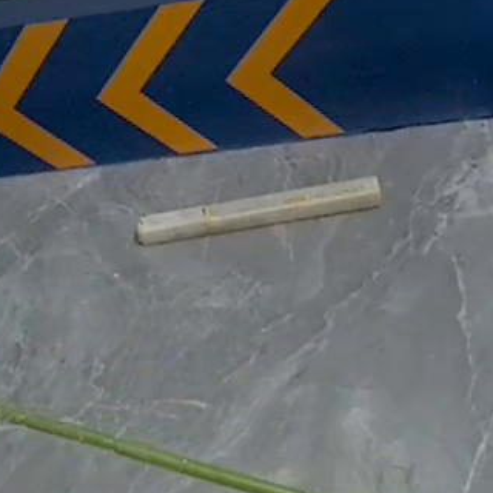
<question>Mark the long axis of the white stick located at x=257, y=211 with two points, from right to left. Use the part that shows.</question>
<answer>x=381, y=190 and x=135, y=232</answer>
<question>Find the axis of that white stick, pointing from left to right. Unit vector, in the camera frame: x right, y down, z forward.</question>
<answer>x=0.99, y=-0.15, z=-0.05</answer>
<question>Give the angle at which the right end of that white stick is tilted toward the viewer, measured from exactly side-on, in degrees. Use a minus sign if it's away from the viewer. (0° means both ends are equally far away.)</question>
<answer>2</answer>
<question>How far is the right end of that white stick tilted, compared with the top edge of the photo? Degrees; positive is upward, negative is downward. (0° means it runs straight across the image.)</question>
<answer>10</answer>
